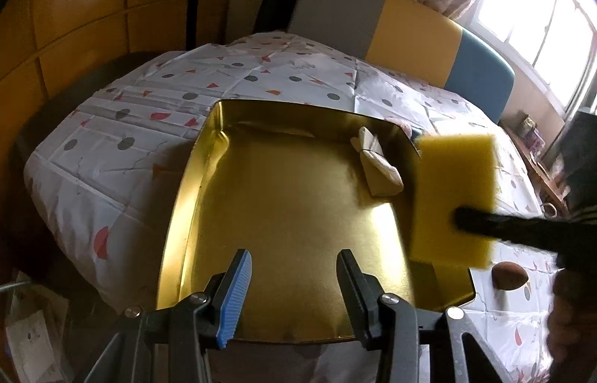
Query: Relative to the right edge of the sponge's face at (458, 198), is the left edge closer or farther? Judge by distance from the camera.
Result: Farther.
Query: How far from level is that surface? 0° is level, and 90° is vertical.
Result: 77°.
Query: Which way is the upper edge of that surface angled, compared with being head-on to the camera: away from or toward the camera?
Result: Toward the camera.
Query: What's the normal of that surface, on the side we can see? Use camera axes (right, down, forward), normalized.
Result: x=-0.79, y=0.14, z=-0.60
